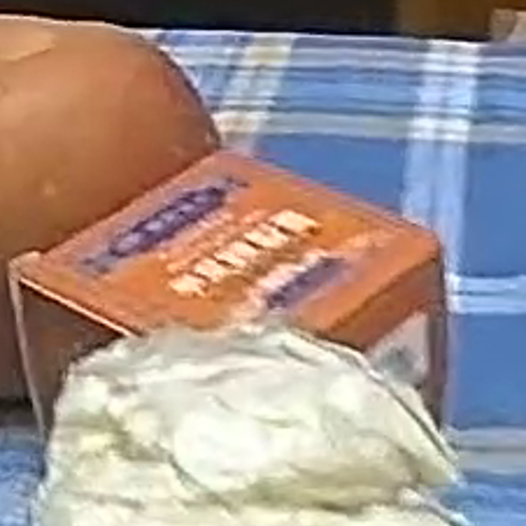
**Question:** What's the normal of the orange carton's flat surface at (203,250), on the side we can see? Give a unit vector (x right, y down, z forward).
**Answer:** [-0.07, -0.84, -0.54]

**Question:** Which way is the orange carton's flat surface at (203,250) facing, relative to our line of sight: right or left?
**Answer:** Left.

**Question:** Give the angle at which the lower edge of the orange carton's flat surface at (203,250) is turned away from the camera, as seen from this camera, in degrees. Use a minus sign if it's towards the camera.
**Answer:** -58

